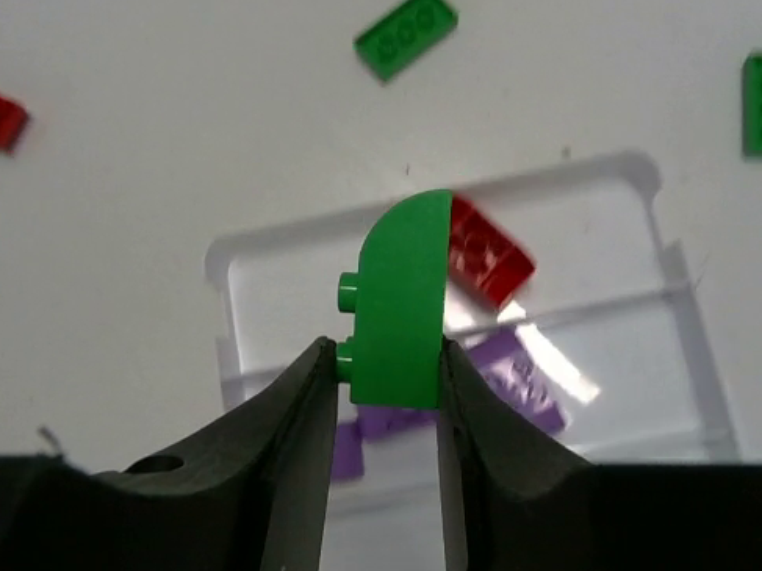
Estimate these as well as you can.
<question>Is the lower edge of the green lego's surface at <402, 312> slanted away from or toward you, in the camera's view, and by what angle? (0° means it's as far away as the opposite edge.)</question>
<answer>toward by 3 degrees</answer>
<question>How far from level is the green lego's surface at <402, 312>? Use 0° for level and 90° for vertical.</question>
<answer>5 degrees</answer>
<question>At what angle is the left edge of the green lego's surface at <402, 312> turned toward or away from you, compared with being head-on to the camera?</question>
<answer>away by 3 degrees</answer>
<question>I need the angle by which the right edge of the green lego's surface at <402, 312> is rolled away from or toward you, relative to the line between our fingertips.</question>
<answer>toward by 2 degrees</answer>
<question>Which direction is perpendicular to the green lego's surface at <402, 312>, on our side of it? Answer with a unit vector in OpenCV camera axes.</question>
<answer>x=-0.09, y=-0.09, z=-0.99</answer>
